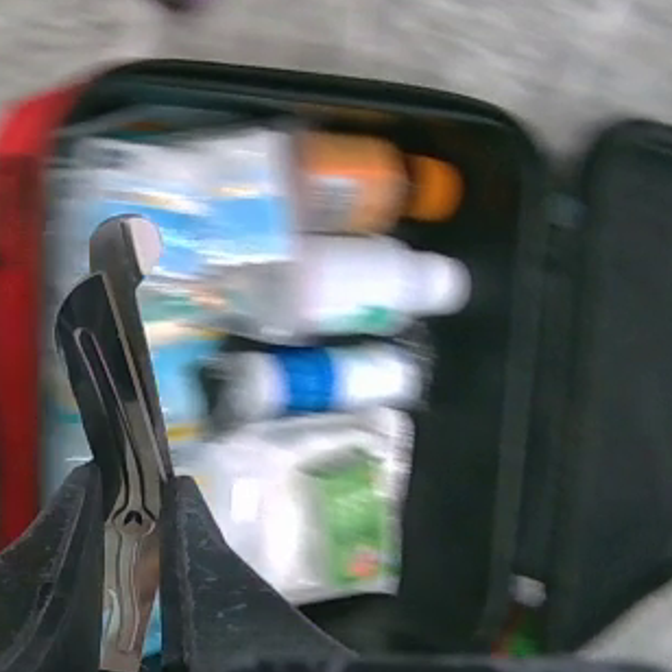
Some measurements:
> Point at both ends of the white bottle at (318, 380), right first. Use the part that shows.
(424, 373) and (215, 388)
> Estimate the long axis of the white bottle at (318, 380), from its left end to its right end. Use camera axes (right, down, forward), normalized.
x=0.85, y=-0.04, z=0.53
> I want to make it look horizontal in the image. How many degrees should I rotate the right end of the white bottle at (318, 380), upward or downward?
Turn it 4 degrees downward.
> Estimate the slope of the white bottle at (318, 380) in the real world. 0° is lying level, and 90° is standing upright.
4 degrees.
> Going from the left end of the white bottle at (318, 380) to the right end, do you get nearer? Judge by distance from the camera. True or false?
False.
